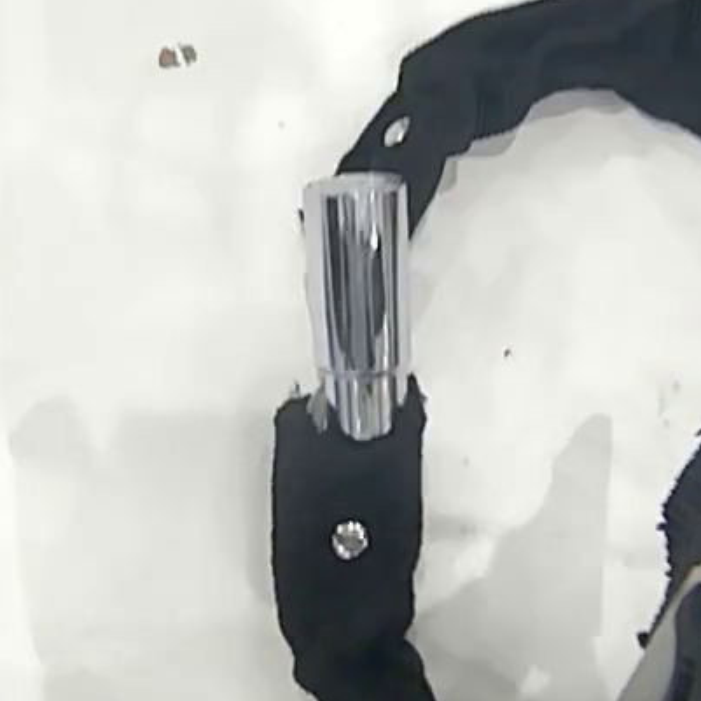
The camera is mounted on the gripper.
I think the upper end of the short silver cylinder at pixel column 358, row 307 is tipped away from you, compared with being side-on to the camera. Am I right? nope
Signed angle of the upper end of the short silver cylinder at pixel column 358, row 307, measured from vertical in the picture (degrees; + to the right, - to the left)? -1
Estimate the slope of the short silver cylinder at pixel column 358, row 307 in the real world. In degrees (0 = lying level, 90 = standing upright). 21°
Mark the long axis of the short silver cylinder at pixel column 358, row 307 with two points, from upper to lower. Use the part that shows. column 355, row 172 and column 361, row 441
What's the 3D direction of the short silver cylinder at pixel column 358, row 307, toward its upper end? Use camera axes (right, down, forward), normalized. [-0.02, -0.98, -0.21]
